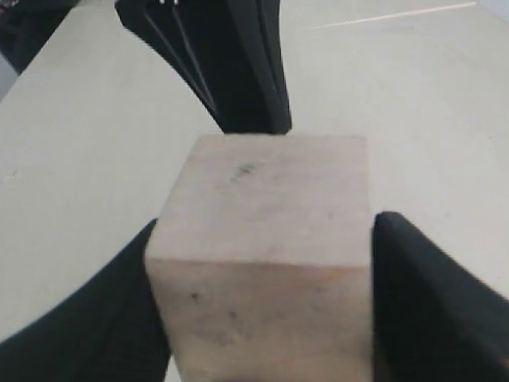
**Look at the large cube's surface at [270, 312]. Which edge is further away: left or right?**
the left edge

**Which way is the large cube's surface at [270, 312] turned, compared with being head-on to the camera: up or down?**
down

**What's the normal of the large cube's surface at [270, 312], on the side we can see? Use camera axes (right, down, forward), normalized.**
[-0.16, 0.58, -0.80]

